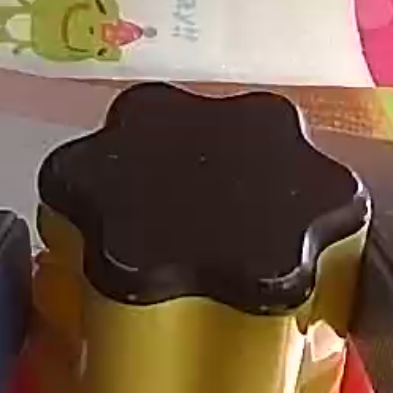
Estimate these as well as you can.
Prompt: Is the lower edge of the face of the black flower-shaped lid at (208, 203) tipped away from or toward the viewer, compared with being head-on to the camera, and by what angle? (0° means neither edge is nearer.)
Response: Toward the viewer by 48°.

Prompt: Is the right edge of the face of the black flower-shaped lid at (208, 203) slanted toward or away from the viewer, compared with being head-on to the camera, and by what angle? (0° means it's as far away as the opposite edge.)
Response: Away from the viewer by 5°.

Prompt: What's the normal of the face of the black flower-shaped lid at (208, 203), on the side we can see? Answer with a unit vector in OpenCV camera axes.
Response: (0.05, -0.74, -0.67)

